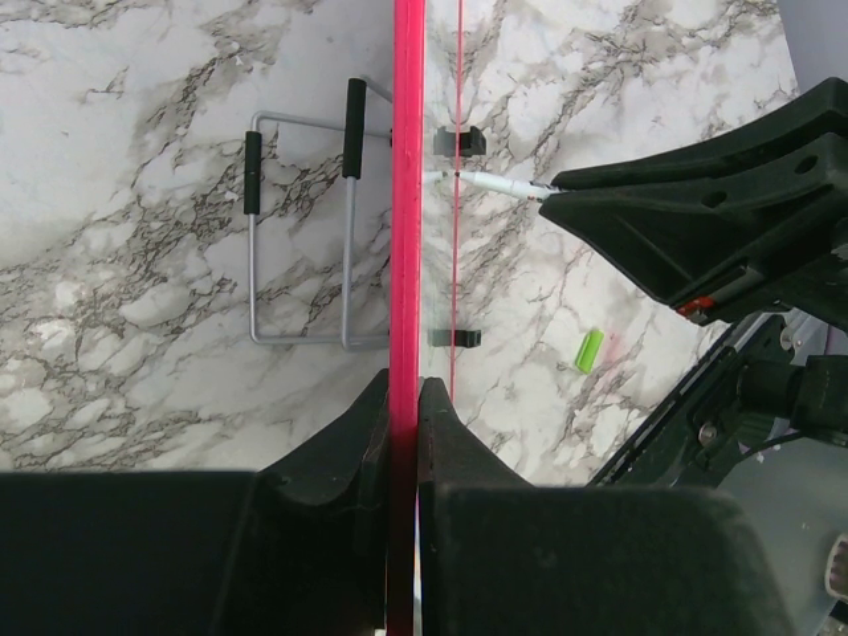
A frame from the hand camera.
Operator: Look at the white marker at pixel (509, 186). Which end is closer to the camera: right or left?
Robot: the right end
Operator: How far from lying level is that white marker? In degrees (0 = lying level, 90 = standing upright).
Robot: 45°
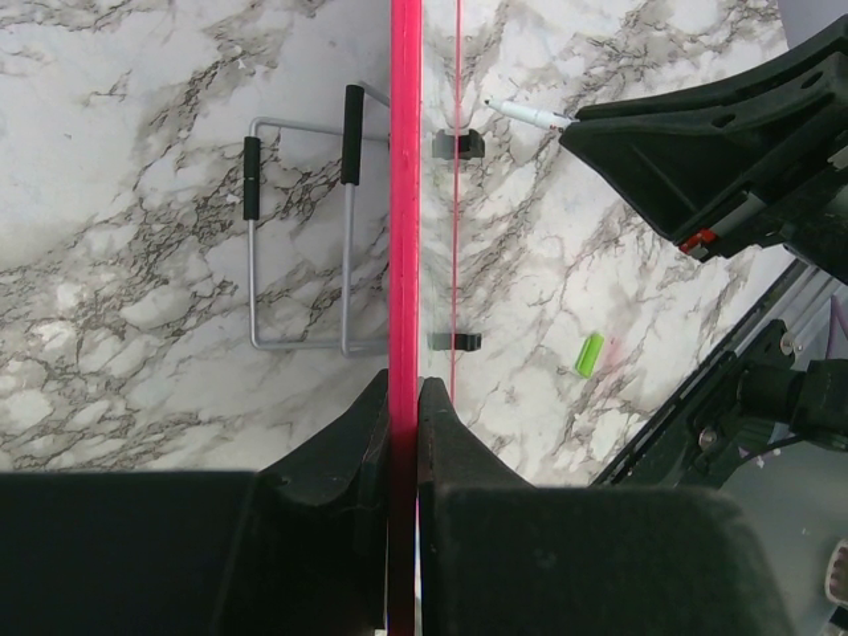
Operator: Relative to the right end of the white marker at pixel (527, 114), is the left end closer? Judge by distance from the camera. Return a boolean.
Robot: false
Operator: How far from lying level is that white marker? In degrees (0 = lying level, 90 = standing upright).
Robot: 49°
